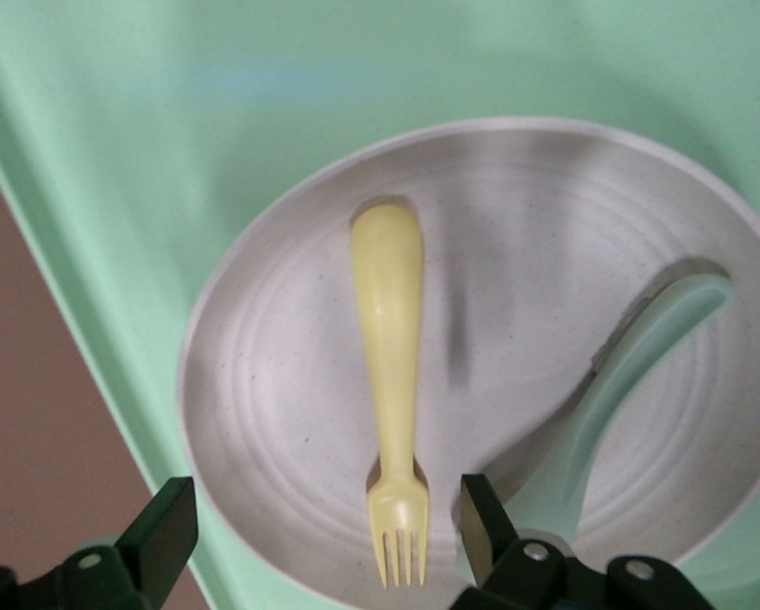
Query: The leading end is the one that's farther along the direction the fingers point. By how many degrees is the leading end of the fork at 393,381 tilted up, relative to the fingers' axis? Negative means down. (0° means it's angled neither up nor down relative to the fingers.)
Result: -71
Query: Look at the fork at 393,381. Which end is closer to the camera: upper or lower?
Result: upper
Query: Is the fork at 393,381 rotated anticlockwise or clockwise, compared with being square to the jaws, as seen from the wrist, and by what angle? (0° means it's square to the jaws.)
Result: 4° anticlockwise
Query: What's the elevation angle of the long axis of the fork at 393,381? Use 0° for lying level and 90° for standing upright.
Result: 3°
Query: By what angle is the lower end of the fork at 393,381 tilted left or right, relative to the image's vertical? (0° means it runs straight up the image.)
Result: 3° right
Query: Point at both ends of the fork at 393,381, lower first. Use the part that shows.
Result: 404,586 and 383,197
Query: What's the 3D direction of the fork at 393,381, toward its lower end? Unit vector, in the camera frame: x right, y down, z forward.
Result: (0.06, 0.90, 0.42)
